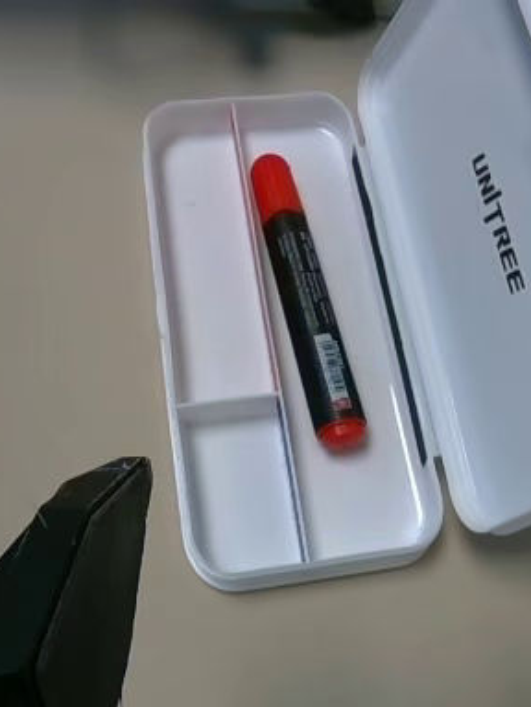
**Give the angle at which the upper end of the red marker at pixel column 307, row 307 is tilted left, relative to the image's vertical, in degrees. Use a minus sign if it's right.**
15

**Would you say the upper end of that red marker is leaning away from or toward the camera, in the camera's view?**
Away.

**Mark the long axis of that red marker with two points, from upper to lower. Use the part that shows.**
column 265, row 155 and column 347, row 450

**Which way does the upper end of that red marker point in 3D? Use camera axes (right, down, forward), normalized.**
[-0.21, -0.87, 0.45]

